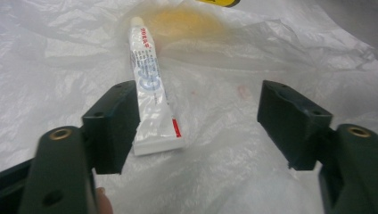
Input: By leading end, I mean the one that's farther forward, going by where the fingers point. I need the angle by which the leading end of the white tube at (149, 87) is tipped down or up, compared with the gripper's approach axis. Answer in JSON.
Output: {"direction": "up", "degrees": 50}
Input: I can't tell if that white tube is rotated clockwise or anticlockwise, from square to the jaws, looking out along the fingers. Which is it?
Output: Anticlockwise
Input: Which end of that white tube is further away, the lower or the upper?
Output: Upper
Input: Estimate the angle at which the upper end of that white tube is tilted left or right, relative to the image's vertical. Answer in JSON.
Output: {"direction": "left", "degrees": 11}
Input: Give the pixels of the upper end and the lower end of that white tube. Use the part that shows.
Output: (135, 17) and (161, 151)
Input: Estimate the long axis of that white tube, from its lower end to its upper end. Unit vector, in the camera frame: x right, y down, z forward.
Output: [-0.24, -0.89, 0.38]
